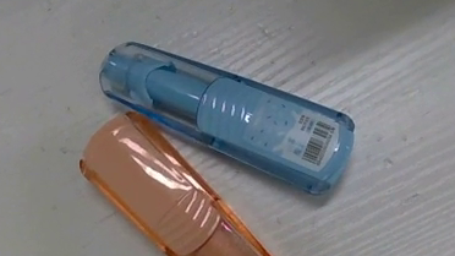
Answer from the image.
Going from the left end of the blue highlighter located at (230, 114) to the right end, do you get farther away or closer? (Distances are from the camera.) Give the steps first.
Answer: Ends: right (346, 164); left (104, 60)
Axis, left to right (right, down, forward): x=0.89, y=0.37, z=-0.27
Result: Closer
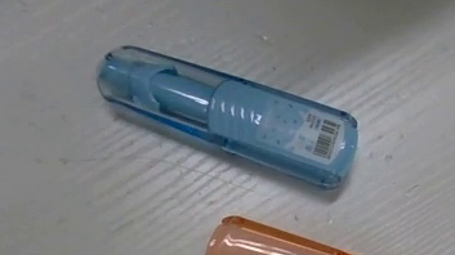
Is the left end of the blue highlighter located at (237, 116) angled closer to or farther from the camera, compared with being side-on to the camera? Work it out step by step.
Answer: Ends: left (99, 65); right (353, 159)
Axis, right to left (right, down, forward): x=-0.92, y=-0.29, z=0.27
Result: Farther
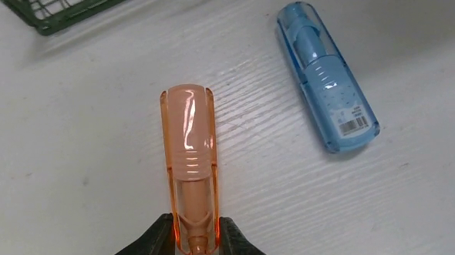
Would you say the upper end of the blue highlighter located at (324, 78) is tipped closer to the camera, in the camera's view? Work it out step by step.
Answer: Ends: upper (289, 4); lower (358, 148)
Axis, lower to upper (right, down, forward): x=-0.37, y=-0.88, z=0.31
Result: No
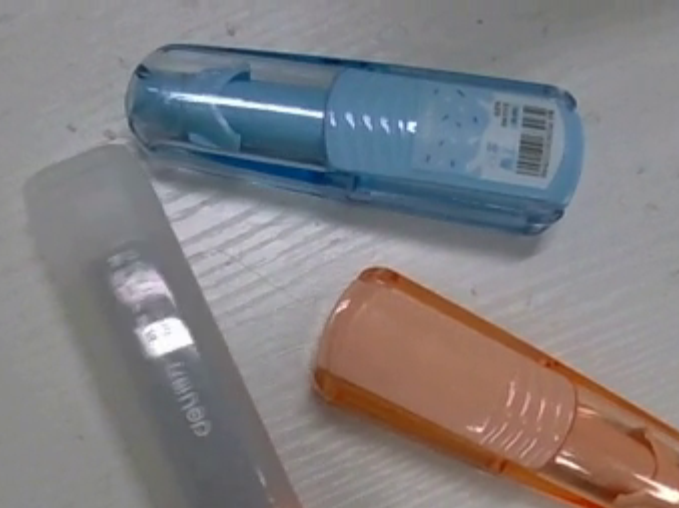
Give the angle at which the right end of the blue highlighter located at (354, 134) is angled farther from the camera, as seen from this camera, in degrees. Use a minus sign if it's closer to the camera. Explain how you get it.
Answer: Ends: right (581, 173); left (125, 95)
Axis, left to right (right, down, forward): x=0.99, y=0.17, z=-0.03
Result: -2
